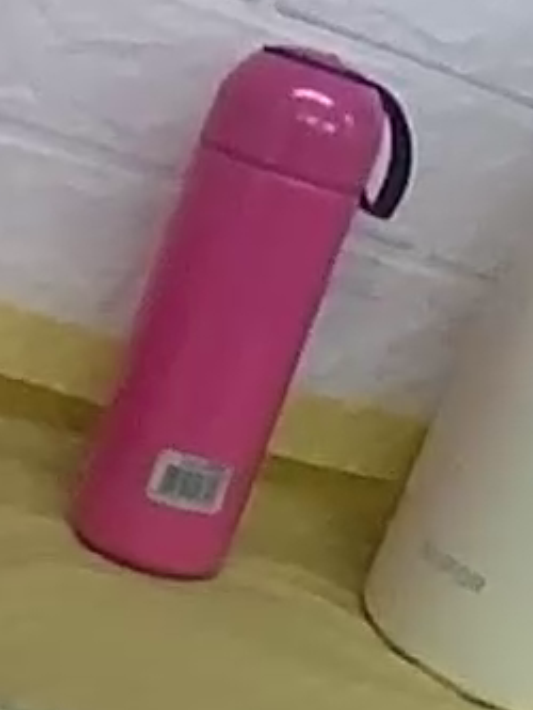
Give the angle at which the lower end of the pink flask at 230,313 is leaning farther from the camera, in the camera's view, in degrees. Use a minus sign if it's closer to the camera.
7
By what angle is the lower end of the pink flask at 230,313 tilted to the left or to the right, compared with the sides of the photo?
21 degrees to the left.
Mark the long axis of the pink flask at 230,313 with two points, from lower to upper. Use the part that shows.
135,570 and 332,59
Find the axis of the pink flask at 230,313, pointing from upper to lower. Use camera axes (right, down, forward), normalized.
x=-0.35, y=0.93, z=0.14
